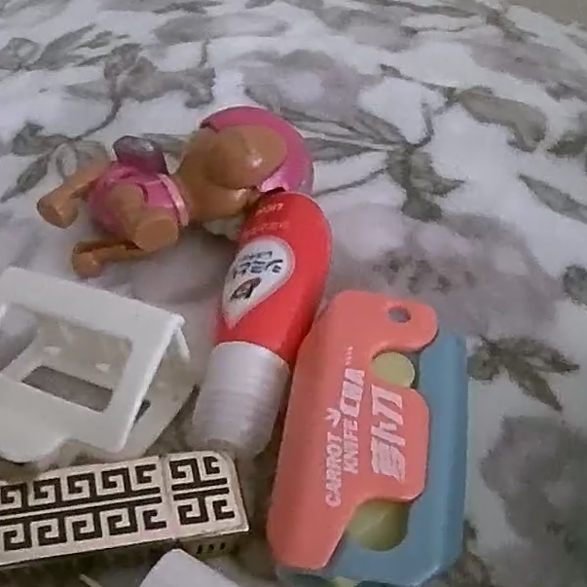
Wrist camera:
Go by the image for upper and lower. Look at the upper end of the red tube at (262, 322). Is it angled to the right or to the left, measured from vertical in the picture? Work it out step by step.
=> Ends: upper (300, 194); lower (223, 451)
Result: to the right
